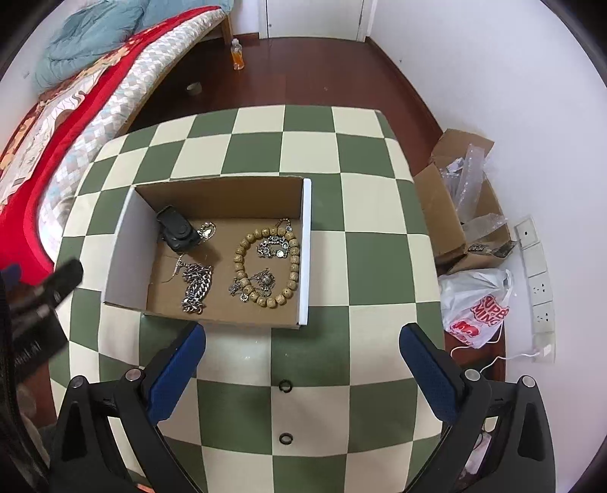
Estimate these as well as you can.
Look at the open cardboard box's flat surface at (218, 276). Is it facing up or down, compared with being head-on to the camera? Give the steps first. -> Normal (right, down, forward): (0.03, -0.35, -0.94)
Result: Up
